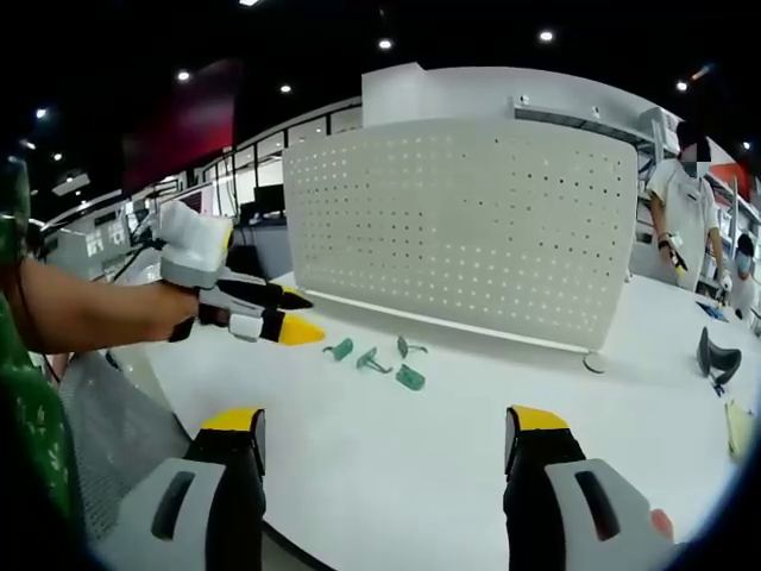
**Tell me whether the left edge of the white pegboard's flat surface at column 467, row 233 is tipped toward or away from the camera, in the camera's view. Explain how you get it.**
Normal (right, down, forward): x=-0.49, y=0.35, z=-0.80
Result: Away from the camera

